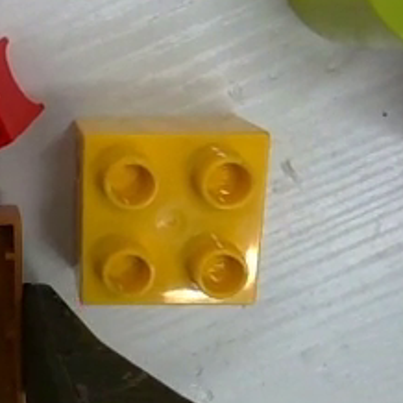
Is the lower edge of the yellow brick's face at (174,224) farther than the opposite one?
Yes
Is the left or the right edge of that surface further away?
The right edge
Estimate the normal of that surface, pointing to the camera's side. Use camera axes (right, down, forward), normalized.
(0.23, 0.24, -0.94)
